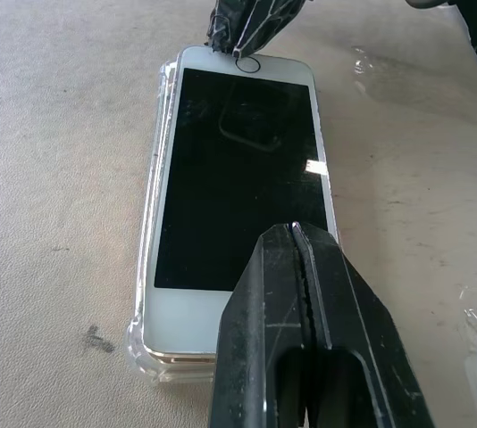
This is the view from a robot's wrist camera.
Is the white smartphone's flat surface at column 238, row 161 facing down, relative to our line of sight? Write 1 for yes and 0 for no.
0
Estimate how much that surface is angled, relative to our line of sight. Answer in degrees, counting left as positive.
-11
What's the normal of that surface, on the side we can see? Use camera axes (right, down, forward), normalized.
(0.15, -0.48, -0.86)
